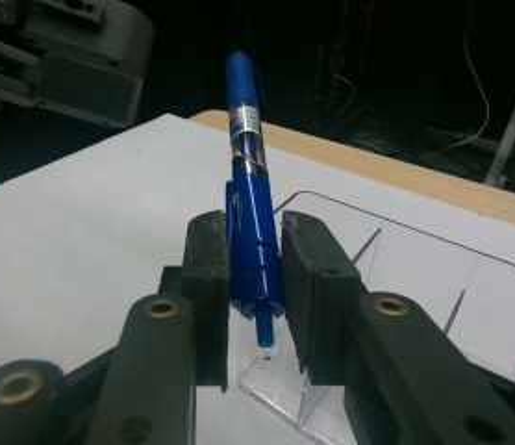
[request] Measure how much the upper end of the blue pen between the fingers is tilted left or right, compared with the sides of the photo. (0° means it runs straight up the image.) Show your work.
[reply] Ends: upper <239, 52>; lower <262, 357>
Result: Left by 4°.
